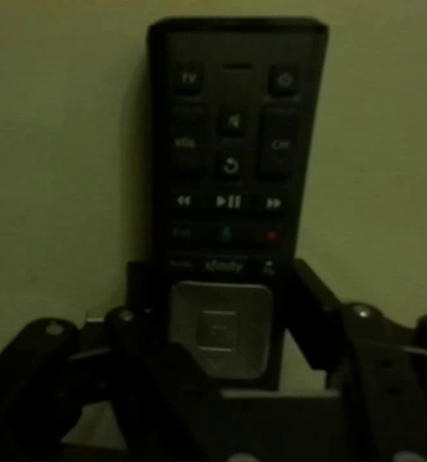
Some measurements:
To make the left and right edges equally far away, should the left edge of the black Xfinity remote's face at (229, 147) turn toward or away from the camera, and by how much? Turn it 8 degrees away from the camera.
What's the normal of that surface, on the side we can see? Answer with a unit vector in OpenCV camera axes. x=0.10, y=0.29, z=-0.95
